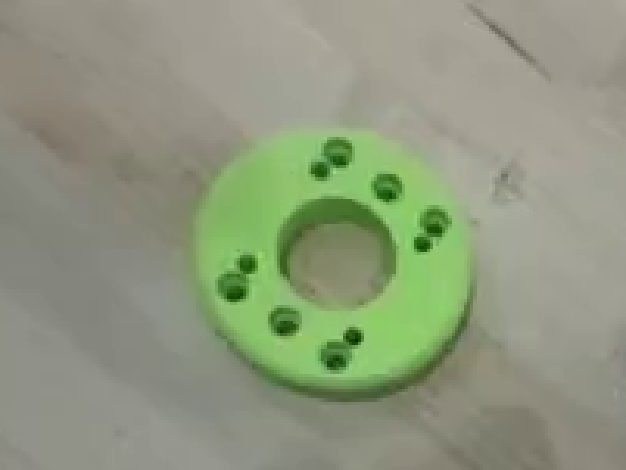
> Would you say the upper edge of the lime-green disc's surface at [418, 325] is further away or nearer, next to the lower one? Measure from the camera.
Further away.
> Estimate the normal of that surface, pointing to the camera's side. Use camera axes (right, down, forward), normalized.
(-0.03, -0.33, -0.94)
